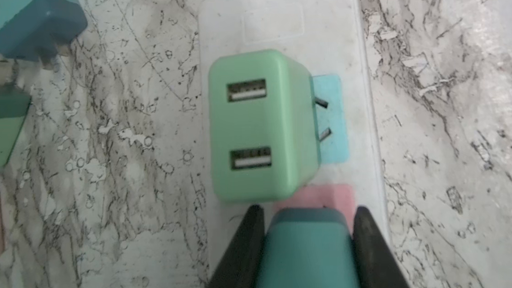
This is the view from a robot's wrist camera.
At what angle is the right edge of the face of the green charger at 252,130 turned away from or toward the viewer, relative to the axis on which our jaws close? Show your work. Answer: Normal (right, down, forward): x=-0.28, y=0.10, z=-0.95
Line between the fingertips: x=0.99, y=0.02, z=-0.14
Result: 8 degrees toward.
